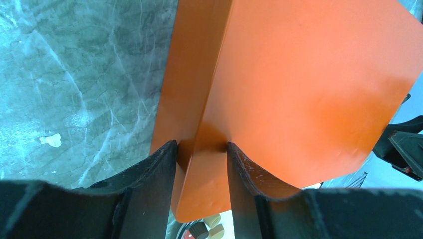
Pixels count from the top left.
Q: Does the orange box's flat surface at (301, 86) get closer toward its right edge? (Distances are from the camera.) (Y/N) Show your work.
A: Normal (right, down, forward): (0.51, 0.42, -0.75)
Result: N
